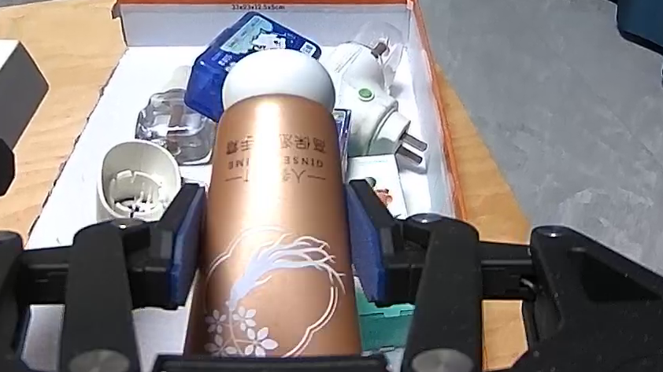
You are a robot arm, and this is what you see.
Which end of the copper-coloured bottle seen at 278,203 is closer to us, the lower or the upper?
Lower.
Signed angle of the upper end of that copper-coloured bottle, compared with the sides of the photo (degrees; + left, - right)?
0
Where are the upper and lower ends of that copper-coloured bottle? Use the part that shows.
278,49 and 278,357
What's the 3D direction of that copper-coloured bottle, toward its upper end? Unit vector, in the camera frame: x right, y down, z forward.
[-0.06, -0.82, 0.57]
